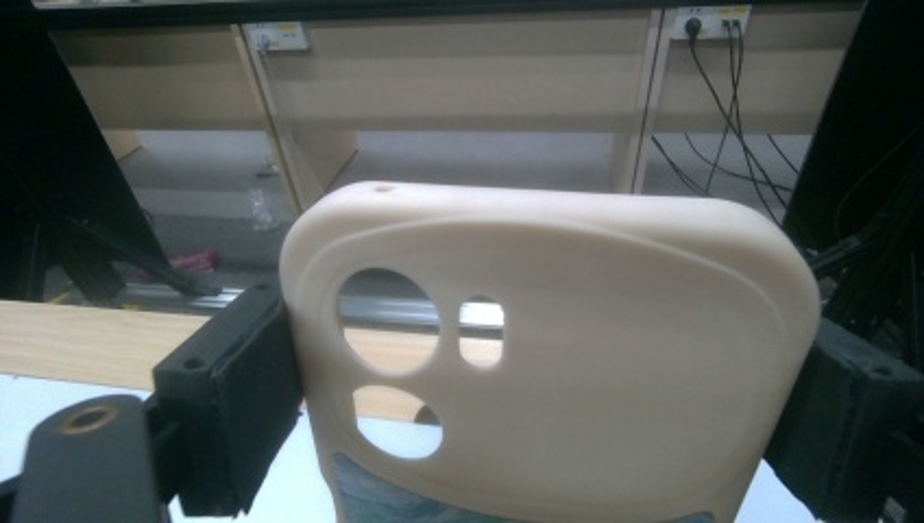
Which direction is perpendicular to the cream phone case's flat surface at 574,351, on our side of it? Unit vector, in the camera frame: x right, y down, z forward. [-0.17, 0.37, -0.91]
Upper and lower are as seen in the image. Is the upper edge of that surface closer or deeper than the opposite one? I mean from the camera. closer
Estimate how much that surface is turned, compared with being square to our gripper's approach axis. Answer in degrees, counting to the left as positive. 10
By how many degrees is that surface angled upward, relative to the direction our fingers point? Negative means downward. -4
